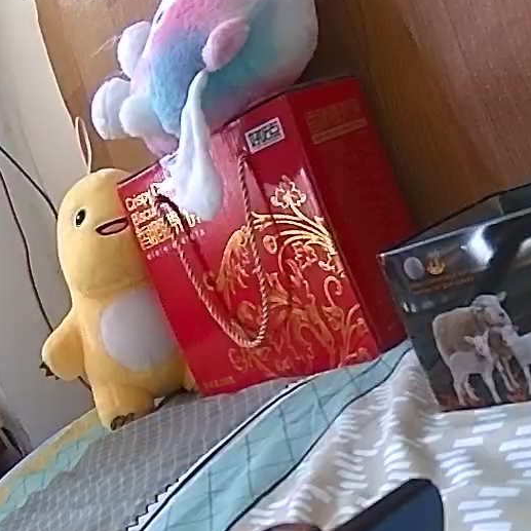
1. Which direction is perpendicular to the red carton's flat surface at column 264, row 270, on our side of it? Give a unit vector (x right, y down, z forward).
x=-0.61, y=0.32, z=-0.73
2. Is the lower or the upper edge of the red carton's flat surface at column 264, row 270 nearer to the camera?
Upper.
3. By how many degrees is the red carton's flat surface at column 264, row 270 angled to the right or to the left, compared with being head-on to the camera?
40 degrees left.
